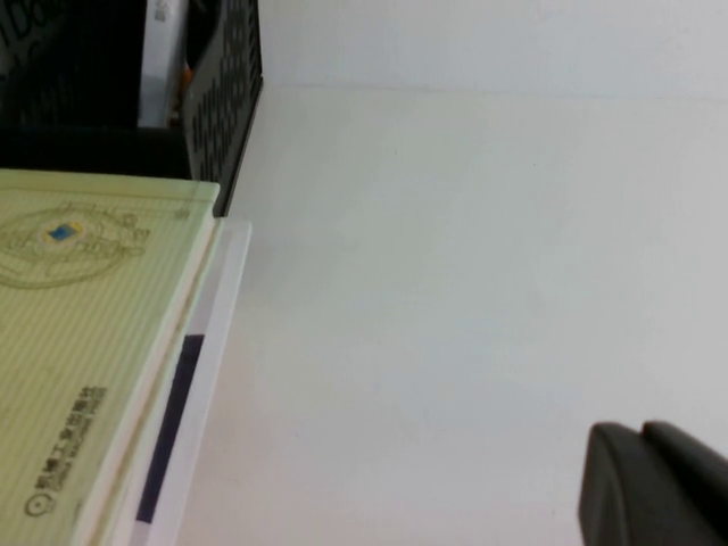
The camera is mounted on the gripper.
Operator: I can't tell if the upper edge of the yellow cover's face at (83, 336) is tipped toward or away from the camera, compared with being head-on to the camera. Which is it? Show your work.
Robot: Normal (right, down, forward): x=0.08, y=-0.78, z=-0.62
Result: away
